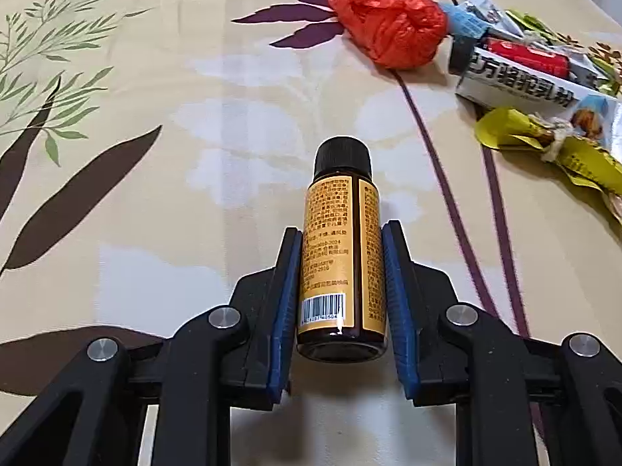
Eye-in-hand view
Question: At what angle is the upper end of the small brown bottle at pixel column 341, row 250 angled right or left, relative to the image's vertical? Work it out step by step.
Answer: Ends: upper column 342, row 136; lower column 340, row 363
Result: 0°

